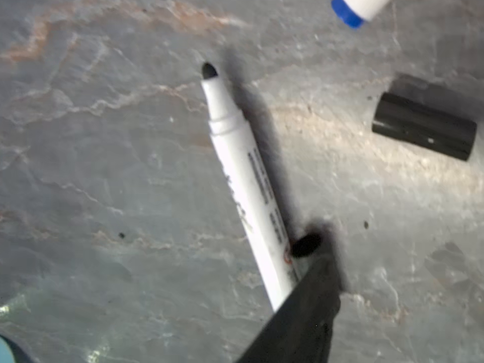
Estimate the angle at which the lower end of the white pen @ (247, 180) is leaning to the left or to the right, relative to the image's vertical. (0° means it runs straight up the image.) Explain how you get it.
Ends: lower (287, 303); upper (208, 62)
Result: 18° right
